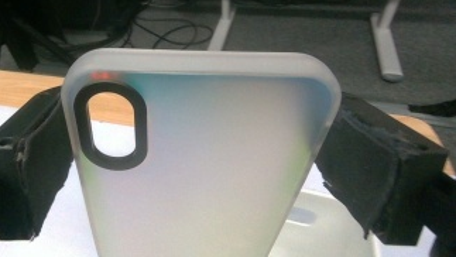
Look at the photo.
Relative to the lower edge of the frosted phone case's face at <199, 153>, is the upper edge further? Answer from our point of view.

no

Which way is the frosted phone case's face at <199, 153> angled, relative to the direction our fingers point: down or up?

down

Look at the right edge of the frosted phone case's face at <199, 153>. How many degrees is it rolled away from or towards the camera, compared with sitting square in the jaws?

towards the camera by 1°

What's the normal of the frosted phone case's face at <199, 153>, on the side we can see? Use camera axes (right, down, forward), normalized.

x=0.16, y=0.62, z=-0.76

